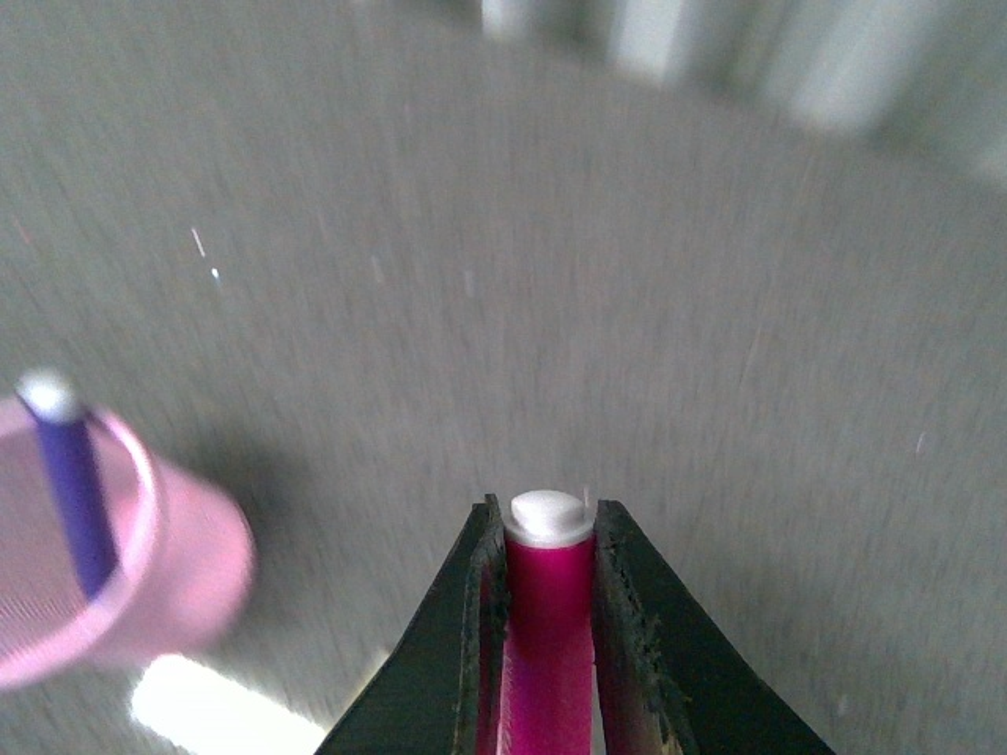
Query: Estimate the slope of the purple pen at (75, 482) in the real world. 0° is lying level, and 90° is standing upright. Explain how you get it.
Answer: Ends: lower (106, 593); upper (44, 370)
Axis, upper to lower (right, down, forward): x=0.10, y=0.97, z=0.22
Up: x=0.00, y=-0.47, z=-0.88
Result: 40 degrees
